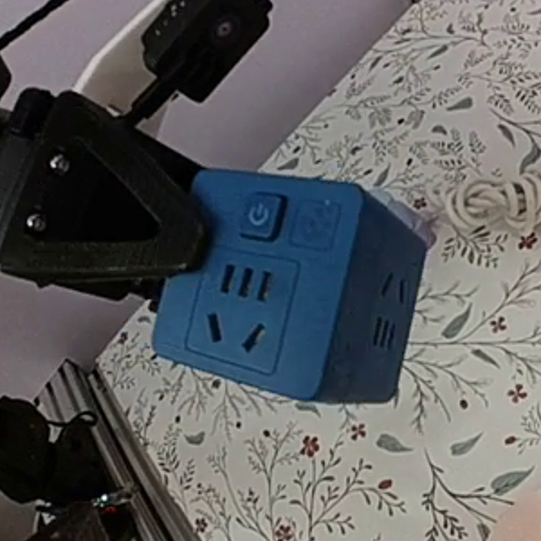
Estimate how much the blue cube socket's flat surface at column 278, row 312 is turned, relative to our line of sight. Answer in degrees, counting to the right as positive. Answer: -28
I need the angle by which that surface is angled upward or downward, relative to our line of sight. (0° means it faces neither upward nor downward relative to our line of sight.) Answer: Upward by 7°
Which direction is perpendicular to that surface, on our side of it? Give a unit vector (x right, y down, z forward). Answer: (-0.48, -0.18, -0.86)
